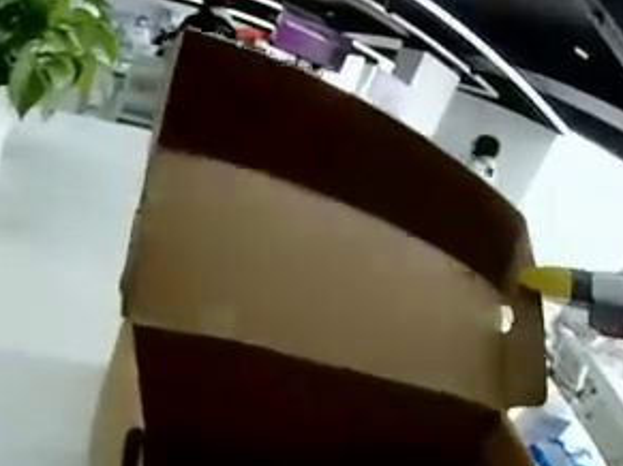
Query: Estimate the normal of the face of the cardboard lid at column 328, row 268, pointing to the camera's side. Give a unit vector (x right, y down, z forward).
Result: x=0.54, y=-0.34, z=-0.76
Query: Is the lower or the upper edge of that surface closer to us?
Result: The lower edge
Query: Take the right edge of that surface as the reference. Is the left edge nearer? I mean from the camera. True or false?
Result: True
